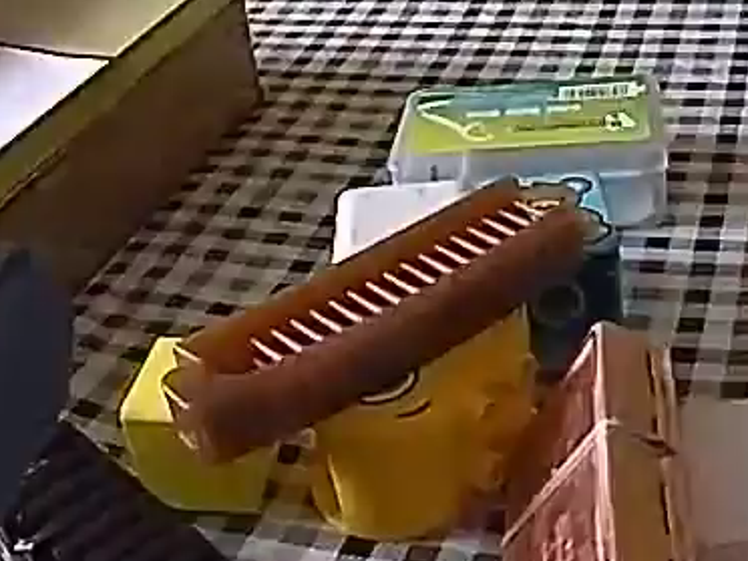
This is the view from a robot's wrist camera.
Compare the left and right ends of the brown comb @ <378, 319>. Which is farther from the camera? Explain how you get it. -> Ends: right <579, 203>; left <175, 429>
Axis, left to right (right, down, forward): x=0.79, y=-0.44, z=0.42
Result: Right
